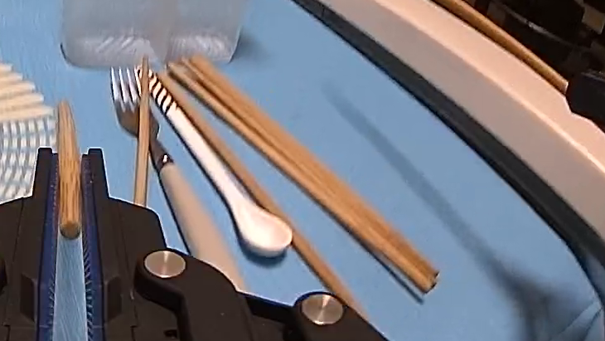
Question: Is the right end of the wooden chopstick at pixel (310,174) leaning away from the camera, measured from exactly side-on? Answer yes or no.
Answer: no

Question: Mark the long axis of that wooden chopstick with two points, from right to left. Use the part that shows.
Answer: (433,287) and (182,62)

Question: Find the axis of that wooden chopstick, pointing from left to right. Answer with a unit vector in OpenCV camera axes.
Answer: (0.70, 0.61, -0.37)

